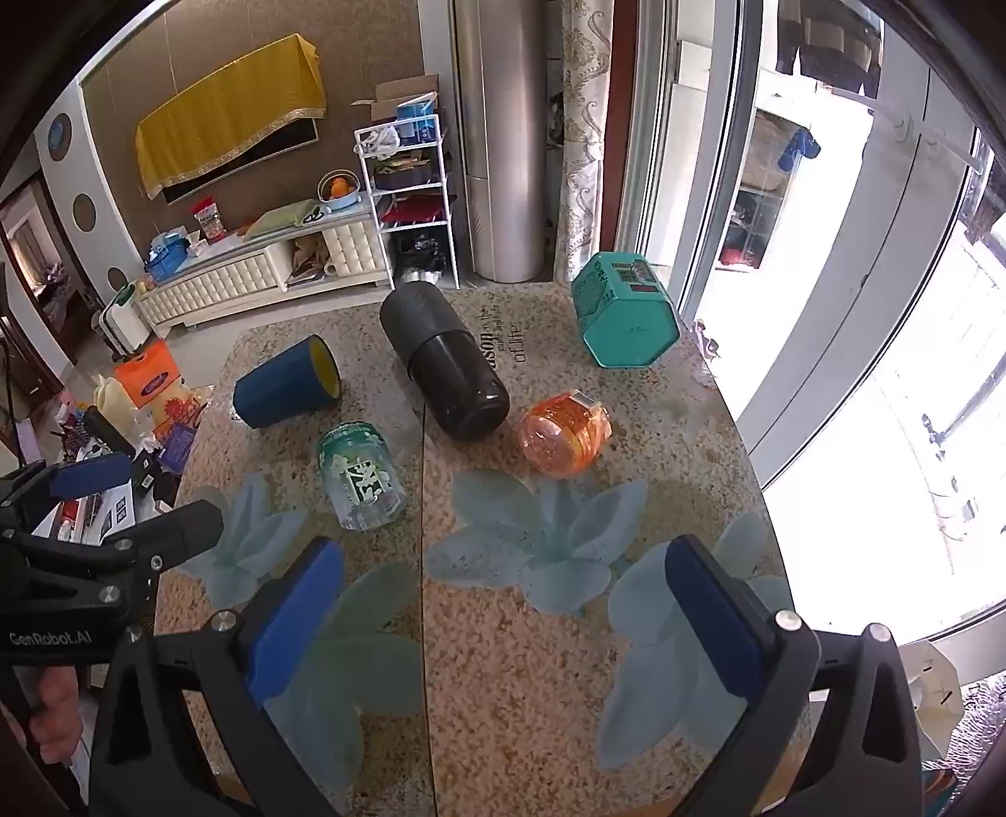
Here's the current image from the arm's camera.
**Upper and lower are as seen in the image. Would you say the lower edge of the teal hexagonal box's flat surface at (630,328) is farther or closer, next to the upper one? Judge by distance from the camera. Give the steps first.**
Normal (right, down, forward): [0.04, 0.81, -0.59]
Result: farther

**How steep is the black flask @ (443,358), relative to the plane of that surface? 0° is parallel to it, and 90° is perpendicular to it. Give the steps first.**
Ends: upper (400,283); lower (487,434)
Axis, lower to upper (right, down, forward): [-0.48, -0.77, 0.41]
Other normal: [0.04, 0.81, -0.59]
Result: 62 degrees

